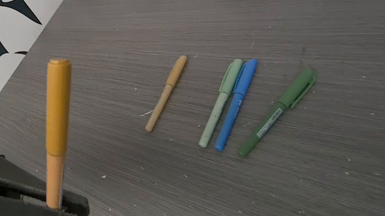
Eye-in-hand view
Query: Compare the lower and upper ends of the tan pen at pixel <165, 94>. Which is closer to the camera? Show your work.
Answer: Ends: upper <184, 55>; lower <147, 132>
Axis, lower to upper (right, down, forward): x=0.38, y=-0.84, z=0.39
Result: The lower end
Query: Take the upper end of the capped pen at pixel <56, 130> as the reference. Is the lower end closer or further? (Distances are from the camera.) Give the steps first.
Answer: Ends: lower <52, 208>; upper <60, 59>
Axis, upper to lower (right, down, forward): x=-0.28, y=0.81, z=0.51
Result: Further
